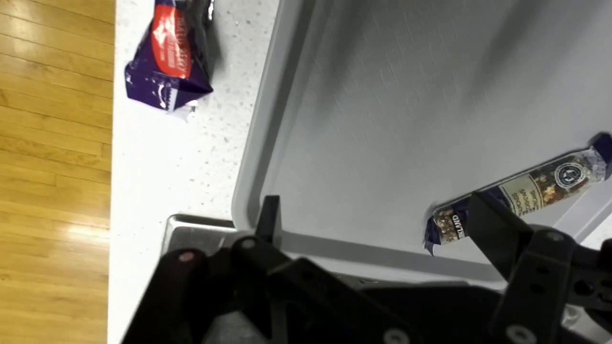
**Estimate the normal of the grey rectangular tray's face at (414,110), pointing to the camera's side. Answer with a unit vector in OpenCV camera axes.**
[0.07, 0.58, -0.81]

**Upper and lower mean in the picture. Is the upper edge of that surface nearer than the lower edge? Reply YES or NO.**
YES

